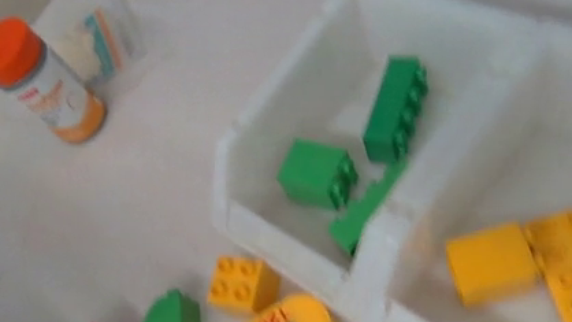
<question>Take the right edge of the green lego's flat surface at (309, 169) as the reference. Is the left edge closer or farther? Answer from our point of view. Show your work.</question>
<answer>Normal (right, down, forward): x=-0.30, y=-0.46, z=-0.83
Result: farther</answer>
